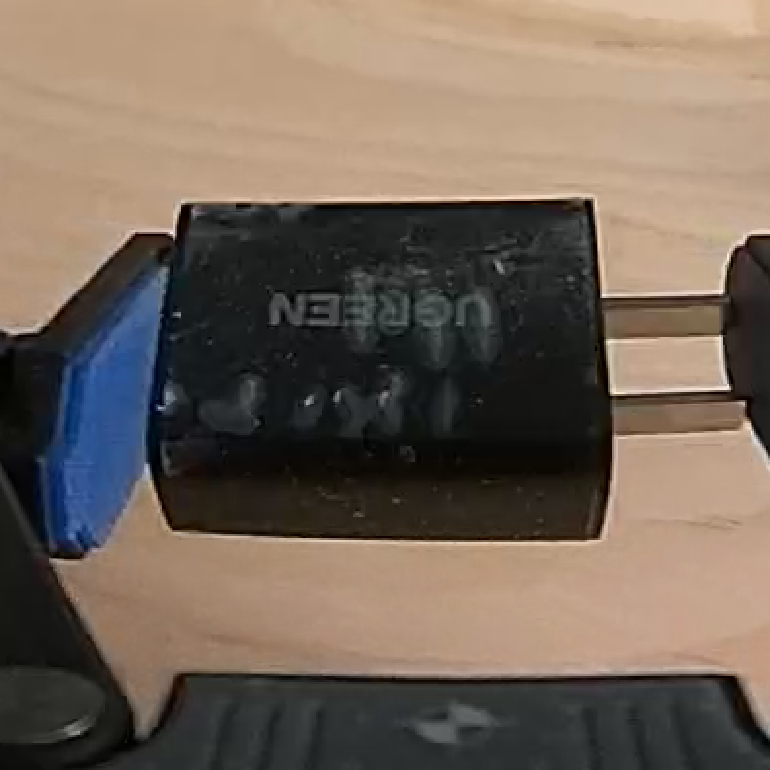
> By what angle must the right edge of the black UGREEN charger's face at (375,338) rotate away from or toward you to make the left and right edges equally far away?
turn it 3° away from me
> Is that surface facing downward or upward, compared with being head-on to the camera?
up
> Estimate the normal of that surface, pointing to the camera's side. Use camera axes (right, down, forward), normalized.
x=-0.04, y=-0.52, z=-0.85
